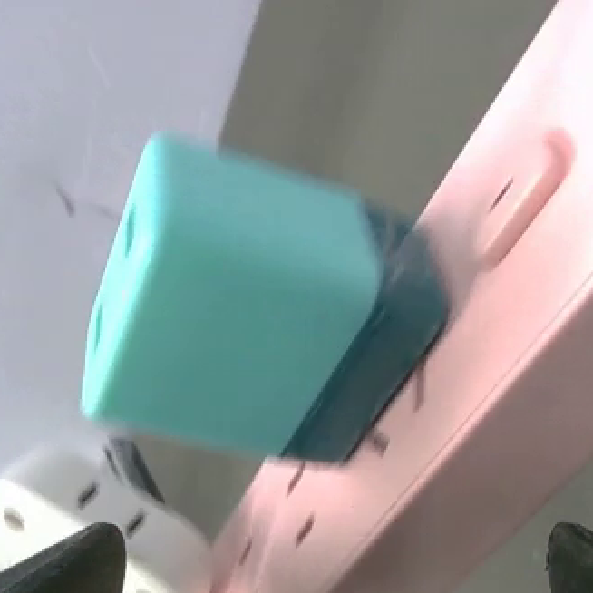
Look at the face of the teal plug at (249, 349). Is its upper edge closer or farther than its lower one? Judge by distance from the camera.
Closer
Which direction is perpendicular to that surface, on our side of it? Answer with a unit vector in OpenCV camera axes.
(0.10, 0.55, -0.83)
